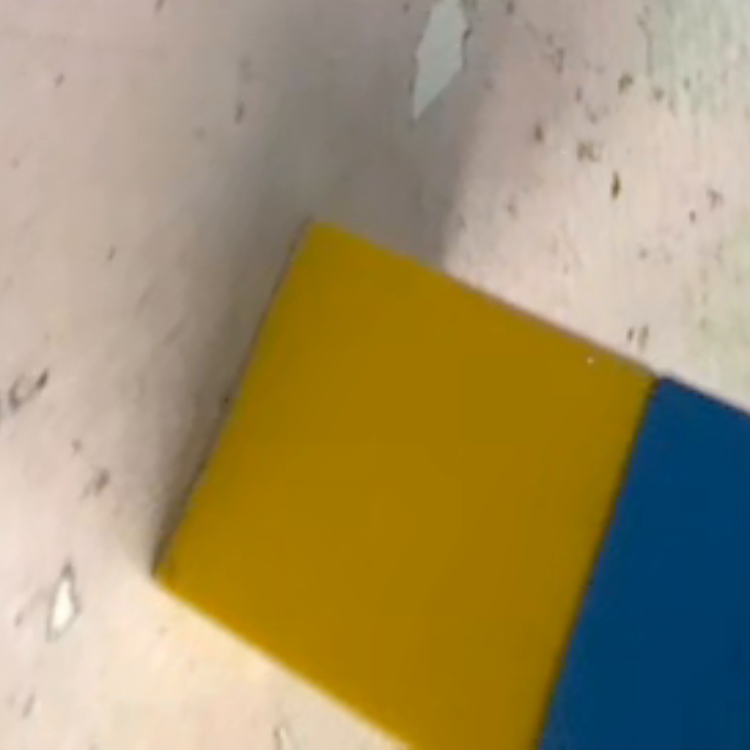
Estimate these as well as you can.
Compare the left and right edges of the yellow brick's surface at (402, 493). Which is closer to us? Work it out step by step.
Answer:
Normal (right, down, forward): x=-0.45, y=-0.17, z=-0.88
Result: The right edge
